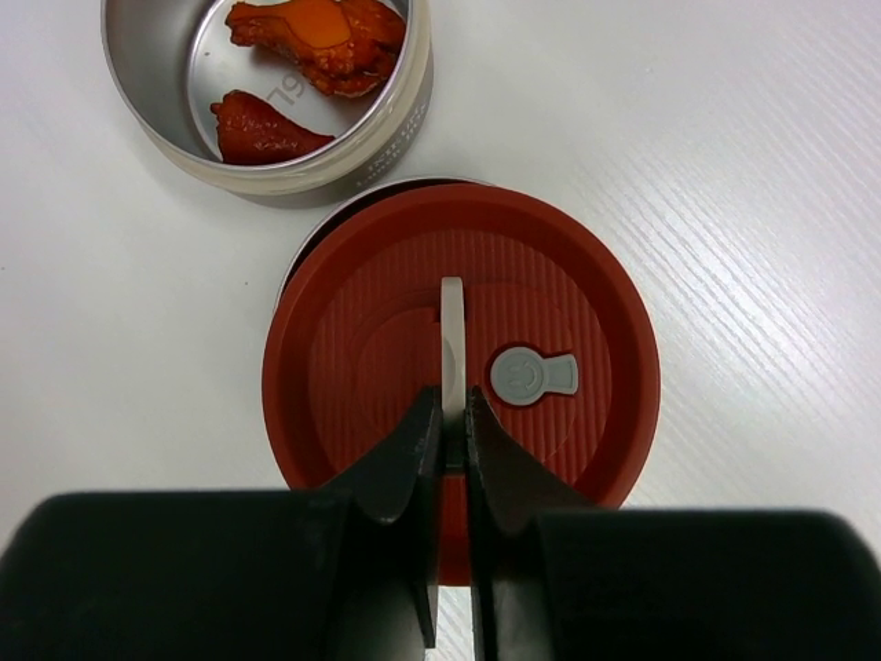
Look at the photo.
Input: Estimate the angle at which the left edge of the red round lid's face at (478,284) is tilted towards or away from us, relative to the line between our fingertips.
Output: 3° away
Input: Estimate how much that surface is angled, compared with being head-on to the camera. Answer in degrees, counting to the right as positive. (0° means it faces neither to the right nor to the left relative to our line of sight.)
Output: -2
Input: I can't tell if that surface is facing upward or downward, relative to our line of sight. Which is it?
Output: up
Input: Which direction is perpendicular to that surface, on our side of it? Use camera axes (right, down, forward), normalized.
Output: [-0.09, -0.14, -0.99]
